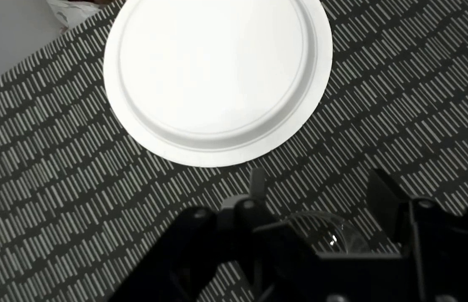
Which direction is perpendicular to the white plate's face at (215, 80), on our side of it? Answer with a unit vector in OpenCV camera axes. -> (-0.19, -0.17, -0.97)
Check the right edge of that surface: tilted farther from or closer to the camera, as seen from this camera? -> closer
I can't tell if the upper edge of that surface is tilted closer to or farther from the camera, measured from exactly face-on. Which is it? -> farther
